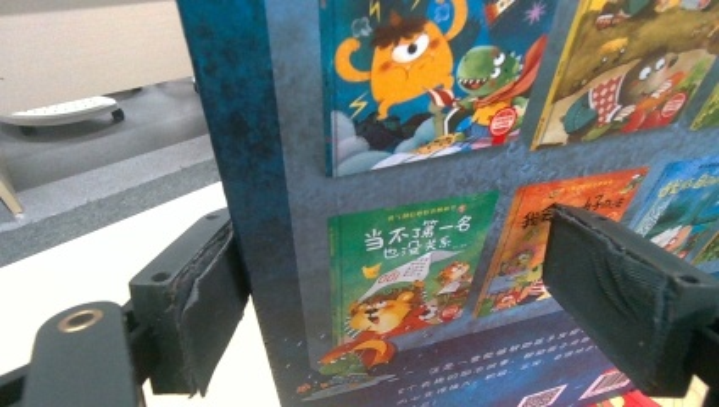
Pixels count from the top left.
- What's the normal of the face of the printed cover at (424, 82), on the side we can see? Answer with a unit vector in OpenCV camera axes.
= (0.25, 0.55, -0.80)
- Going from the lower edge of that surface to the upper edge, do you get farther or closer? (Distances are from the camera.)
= closer
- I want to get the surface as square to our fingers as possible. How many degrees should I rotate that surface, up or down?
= turn it up by 17 deg
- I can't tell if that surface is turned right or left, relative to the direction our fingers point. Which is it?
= right
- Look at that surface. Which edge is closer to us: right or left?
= left
